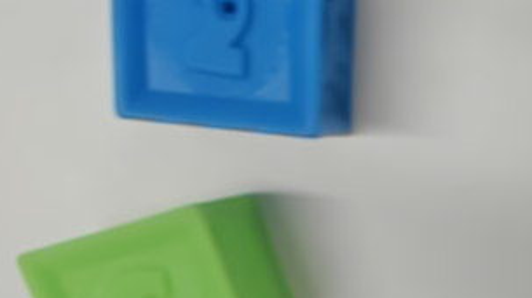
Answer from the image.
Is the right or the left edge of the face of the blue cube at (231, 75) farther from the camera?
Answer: left
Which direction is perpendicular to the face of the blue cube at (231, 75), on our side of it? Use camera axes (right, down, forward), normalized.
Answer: [-0.31, 0.01, -0.95]
